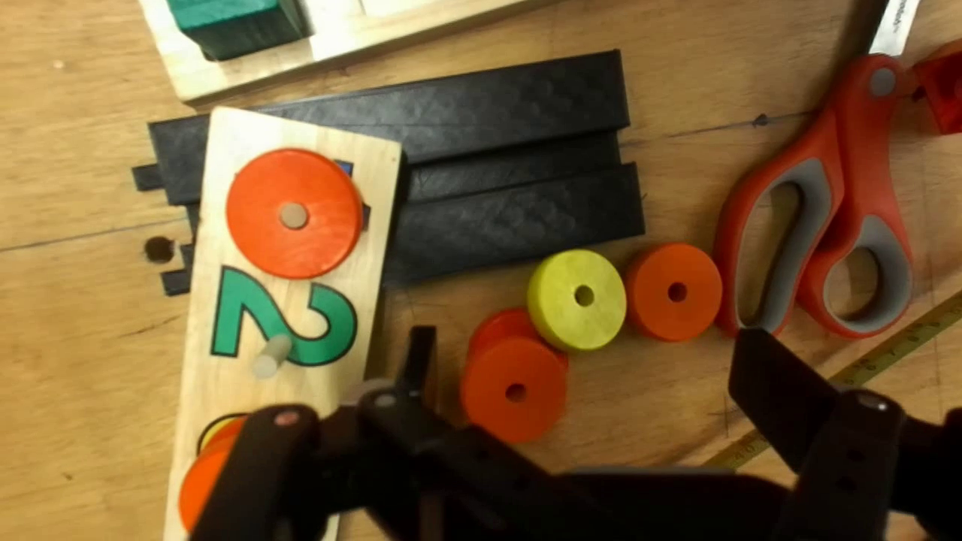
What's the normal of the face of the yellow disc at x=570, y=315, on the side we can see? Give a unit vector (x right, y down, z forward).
x=0.23, y=-0.14, z=-0.96
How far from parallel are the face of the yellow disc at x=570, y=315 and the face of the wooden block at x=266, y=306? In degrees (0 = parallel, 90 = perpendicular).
19 deg
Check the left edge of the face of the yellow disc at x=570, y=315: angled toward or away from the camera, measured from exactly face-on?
toward the camera
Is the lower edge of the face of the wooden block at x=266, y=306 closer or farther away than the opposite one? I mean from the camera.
farther away
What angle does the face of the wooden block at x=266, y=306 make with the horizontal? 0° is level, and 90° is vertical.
5 deg
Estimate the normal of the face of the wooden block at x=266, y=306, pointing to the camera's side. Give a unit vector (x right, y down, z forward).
x=0.15, y=0.19, z=-0.97
